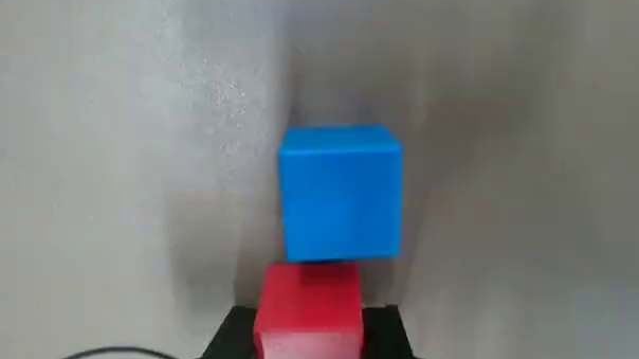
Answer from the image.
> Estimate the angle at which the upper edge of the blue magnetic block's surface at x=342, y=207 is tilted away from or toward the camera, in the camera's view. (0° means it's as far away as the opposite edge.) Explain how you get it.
Normal (right, down, forward): [-0.02, 0.28, -0.96]
Result: toward the camera by 20°
